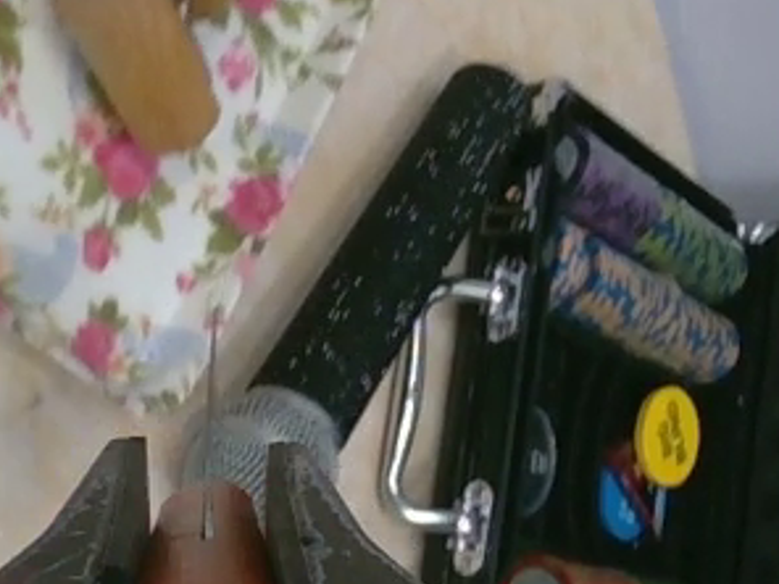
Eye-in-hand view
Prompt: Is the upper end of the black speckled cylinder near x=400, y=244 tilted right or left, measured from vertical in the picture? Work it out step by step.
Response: Ends: upper x=506, y=72; lower x=297, y=410
Result: Right

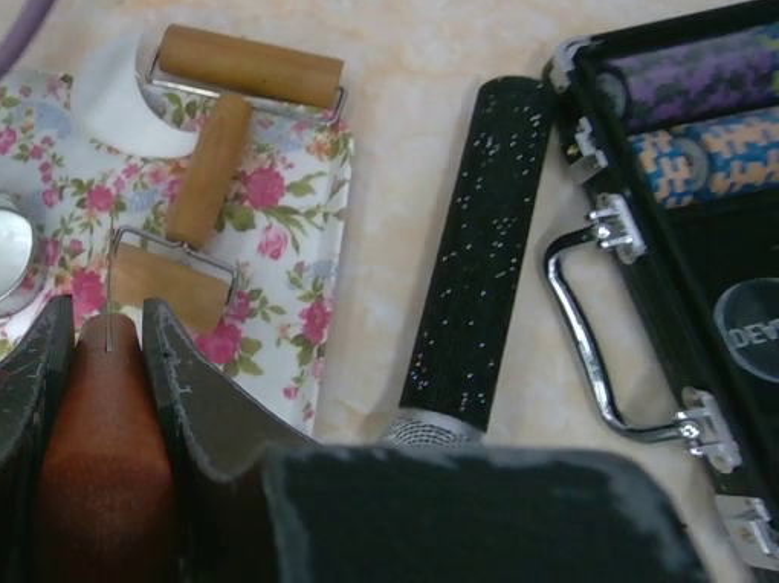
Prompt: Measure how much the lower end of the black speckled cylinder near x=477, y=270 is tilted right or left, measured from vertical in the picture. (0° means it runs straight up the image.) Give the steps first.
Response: Ends: lower x=436, y=459; upper x=518, y=77
Result: 12° left

